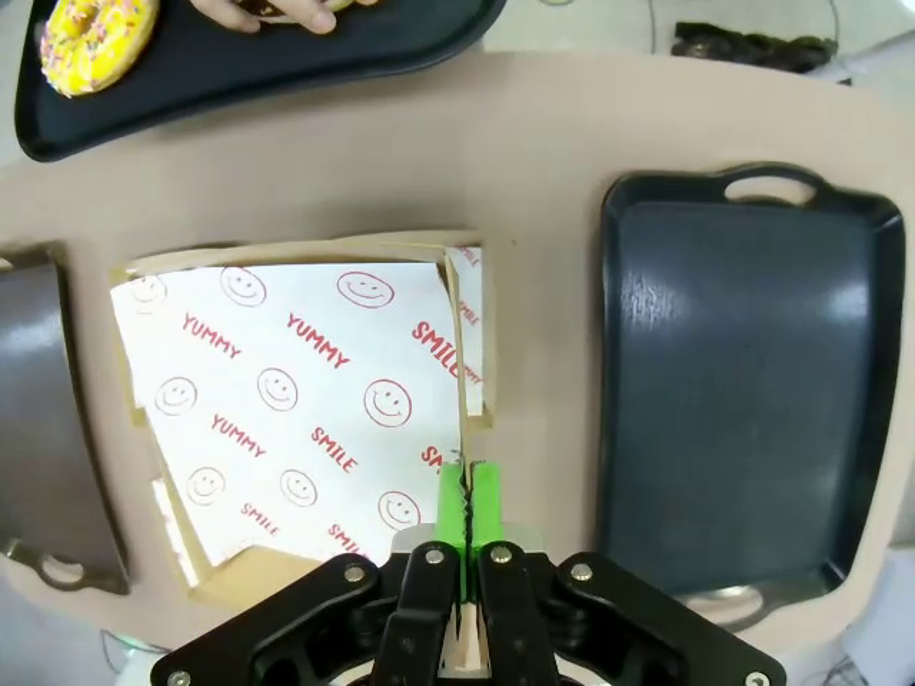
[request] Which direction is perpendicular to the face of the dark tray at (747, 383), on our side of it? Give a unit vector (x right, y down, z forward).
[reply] x=-0.07, y=0.19, z=-0.98
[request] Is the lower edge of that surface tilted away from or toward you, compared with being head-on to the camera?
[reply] away
